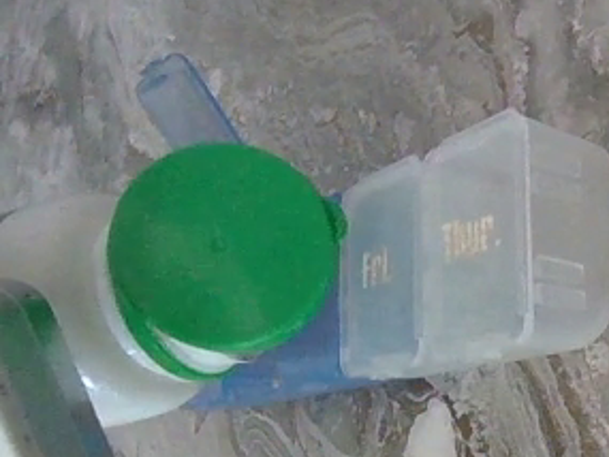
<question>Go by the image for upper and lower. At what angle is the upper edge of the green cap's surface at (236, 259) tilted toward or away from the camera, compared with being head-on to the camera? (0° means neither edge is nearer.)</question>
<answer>Away from the camera by 7 degrees</answer>
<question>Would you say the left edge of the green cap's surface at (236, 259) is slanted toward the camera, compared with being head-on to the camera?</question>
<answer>No</answer>
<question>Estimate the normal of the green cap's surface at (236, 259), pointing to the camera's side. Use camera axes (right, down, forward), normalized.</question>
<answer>[-0.23, -0.15, -0.96]</answer>
